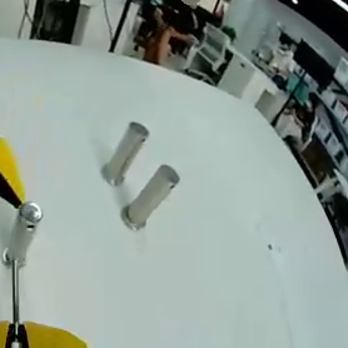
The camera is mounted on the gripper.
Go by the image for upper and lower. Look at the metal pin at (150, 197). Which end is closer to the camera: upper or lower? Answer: upper
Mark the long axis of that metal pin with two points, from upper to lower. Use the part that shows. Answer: (173, 170) and (126, 224)
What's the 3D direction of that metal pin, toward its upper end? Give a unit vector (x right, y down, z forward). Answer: x=0.58, y=-0.65, z=-0.50
